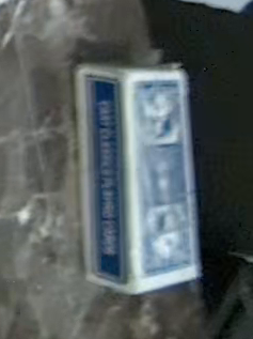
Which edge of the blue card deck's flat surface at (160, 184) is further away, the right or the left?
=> right
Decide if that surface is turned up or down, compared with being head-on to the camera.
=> down
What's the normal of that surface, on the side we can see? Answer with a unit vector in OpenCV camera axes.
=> (0.91, 0.13, -0.40)
